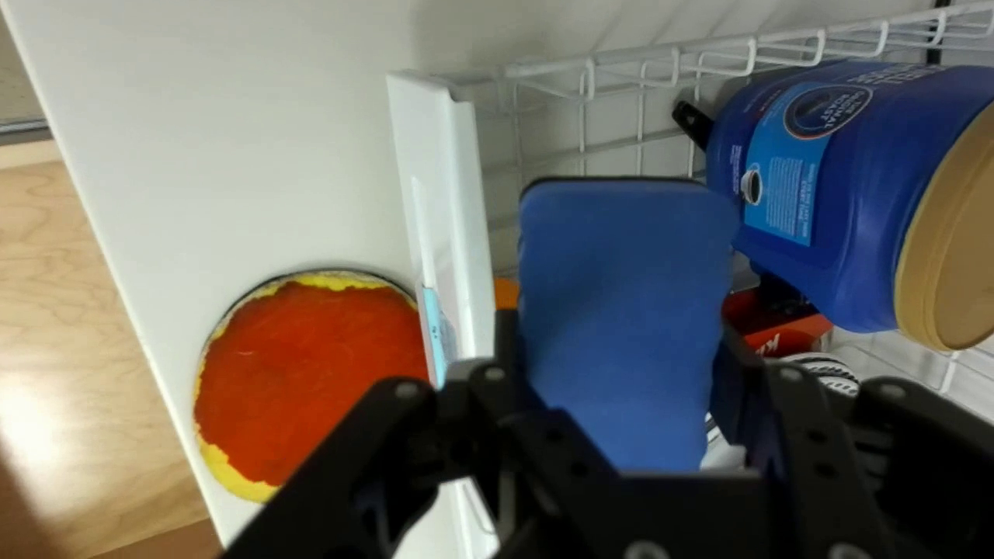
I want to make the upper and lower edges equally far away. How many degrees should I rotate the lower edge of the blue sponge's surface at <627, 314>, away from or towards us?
Turn it 13° towards us
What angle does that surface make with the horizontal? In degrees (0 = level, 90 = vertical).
29°
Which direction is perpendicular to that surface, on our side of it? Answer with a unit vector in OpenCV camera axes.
[-0.03, 0.16, -0.99]
